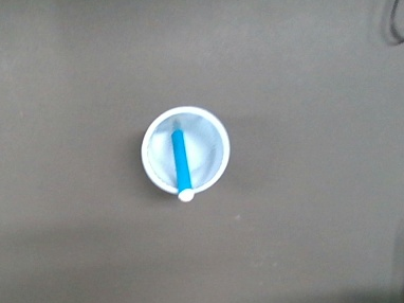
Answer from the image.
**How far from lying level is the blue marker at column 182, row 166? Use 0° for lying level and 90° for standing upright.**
54 degrees

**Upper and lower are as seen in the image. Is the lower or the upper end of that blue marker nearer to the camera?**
lower

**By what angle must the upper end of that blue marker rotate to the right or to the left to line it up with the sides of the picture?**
turn it right by 9 degrees

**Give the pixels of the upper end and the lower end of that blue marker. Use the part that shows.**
column 176, row 129 and column 187, row 201

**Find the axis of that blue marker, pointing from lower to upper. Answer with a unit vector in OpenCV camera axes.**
x=-0.15, y=-0.68, z=0.72

